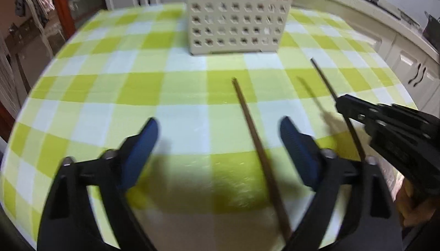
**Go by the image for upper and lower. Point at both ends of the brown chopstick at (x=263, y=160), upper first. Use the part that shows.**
(x=233, y=78) and (x=289, y=241)

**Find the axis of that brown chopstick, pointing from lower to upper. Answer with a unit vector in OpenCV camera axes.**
(-0.21, -0.86, 0.47)

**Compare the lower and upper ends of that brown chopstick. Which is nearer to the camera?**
the lower end

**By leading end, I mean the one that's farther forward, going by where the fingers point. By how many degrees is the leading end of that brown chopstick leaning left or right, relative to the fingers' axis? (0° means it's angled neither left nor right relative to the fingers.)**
13° left

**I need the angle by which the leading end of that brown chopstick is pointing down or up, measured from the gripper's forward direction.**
29° up

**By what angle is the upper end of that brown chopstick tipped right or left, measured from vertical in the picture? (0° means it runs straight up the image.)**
19° left

